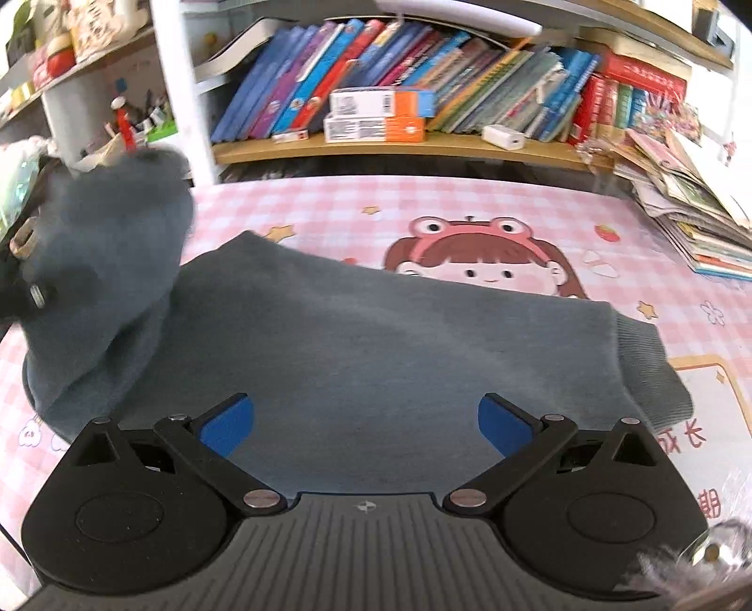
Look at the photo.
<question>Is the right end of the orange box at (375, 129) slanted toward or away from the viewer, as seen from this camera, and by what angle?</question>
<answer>2 deg toward</answer>
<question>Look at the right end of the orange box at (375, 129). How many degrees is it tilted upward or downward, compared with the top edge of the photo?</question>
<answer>0 deg</answer>
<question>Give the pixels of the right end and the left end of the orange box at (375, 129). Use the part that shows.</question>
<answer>(425, 131) and (324, 130)</answer>
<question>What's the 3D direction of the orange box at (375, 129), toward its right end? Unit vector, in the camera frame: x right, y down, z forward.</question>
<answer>[1.00, 0.03, -0.03]</answer>
